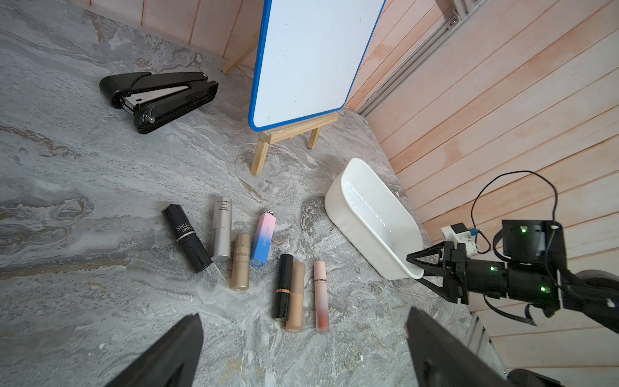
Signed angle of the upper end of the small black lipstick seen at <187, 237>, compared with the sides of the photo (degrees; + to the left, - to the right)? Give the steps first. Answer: Ends: upper <168, 205>; lower <204, 268>
Result: 30
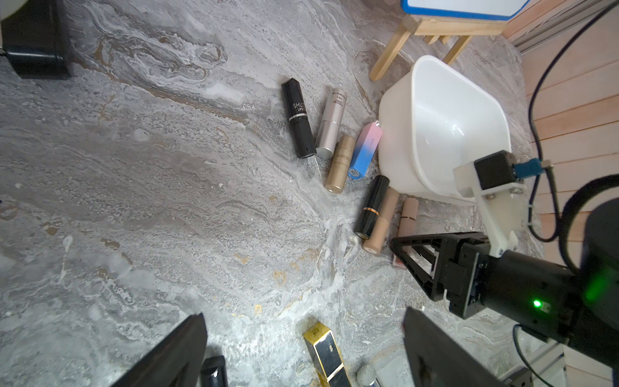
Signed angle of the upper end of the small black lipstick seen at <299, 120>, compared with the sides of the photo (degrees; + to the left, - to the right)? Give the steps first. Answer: Ends: upper <289, 79>; lower <307, 157>
Result: 13
